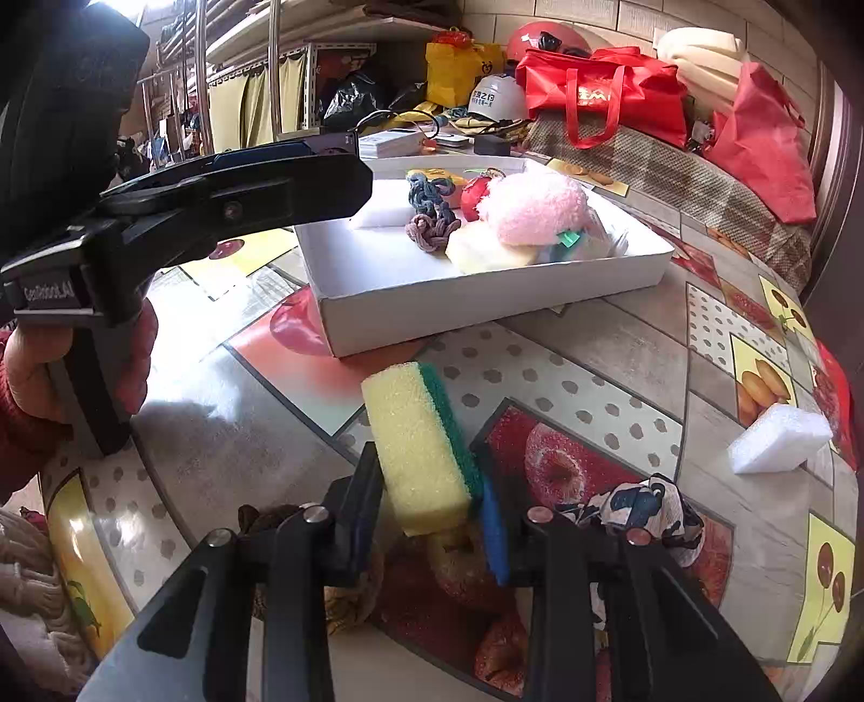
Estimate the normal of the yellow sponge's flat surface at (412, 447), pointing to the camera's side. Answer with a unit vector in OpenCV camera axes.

[-0.19, -0.60, -0.78]

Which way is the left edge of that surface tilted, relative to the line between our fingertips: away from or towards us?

Away.

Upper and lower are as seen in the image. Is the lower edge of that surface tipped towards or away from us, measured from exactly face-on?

Towards.

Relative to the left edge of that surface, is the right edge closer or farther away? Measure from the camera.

Closer.

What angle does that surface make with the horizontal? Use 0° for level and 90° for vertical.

15 degrees.

